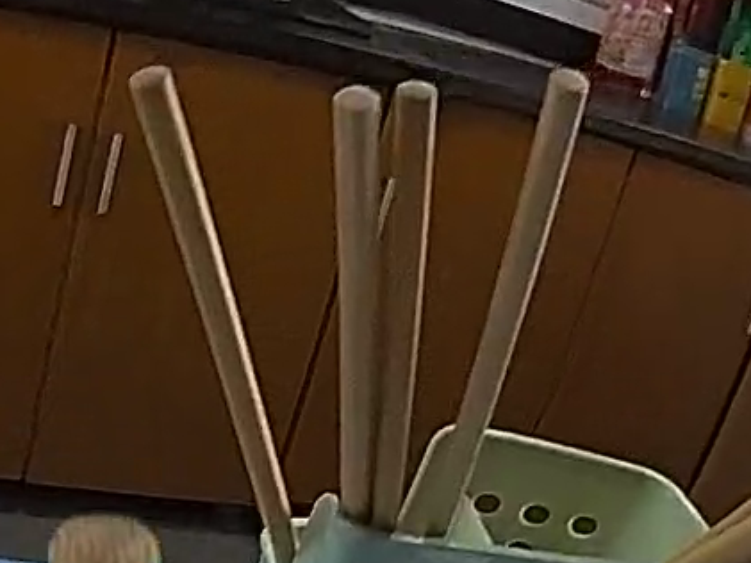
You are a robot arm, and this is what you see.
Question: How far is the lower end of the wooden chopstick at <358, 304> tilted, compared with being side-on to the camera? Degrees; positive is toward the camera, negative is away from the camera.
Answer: -45

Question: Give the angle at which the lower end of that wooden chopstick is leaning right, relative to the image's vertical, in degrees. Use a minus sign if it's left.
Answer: 0

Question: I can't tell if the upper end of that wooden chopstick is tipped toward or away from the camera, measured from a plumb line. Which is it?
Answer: Toward the camera

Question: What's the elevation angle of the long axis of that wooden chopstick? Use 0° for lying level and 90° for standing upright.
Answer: 60 deg

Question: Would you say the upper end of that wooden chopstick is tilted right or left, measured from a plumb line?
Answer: Left

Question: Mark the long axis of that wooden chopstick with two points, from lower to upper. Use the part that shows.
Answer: <354, 522> and <355, 86>

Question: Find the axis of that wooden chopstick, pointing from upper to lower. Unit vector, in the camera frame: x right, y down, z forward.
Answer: (-0.01, 0.74, 0.67)

